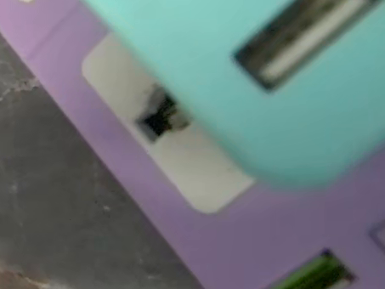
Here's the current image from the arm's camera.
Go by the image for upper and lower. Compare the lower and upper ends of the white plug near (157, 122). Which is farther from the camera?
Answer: Upper
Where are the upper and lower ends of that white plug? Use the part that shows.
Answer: (94, 48) and (227, 205)
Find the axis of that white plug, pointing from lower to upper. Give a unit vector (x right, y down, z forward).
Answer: x=-0.63, y=-0.77, z=0.10
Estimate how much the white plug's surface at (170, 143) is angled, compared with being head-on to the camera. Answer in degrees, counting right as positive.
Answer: -14
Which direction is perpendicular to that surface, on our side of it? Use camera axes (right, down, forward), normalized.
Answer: x=-0.21, y=0.05, z=-0.98
